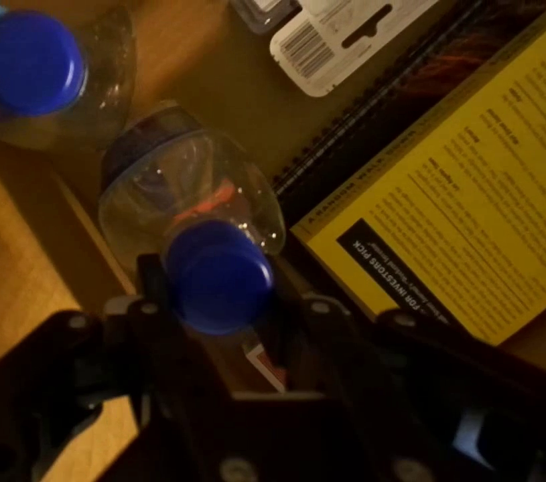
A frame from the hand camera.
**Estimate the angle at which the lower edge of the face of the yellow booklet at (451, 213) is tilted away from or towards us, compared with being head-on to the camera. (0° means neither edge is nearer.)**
14 degrees away from us

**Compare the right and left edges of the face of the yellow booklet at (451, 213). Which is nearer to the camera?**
the left edge

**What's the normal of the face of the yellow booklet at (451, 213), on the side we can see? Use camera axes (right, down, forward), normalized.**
x=0.26, y=0.26, z=-0.93

